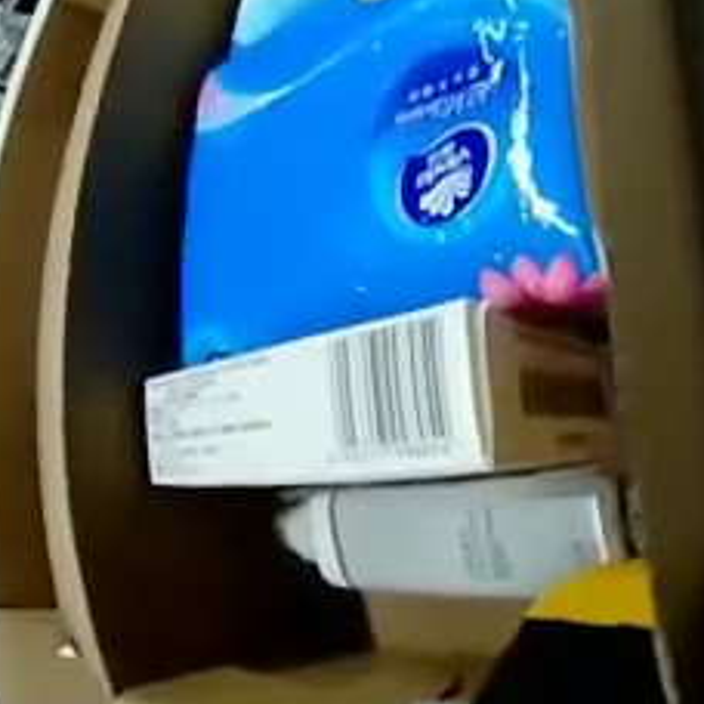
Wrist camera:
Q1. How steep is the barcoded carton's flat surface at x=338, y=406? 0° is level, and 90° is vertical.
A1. 0 degrees

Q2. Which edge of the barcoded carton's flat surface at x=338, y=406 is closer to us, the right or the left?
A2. the right edge

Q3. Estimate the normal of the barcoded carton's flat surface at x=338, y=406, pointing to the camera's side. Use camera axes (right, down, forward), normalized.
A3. x=-0.70, y=-0.09, z=-0.71

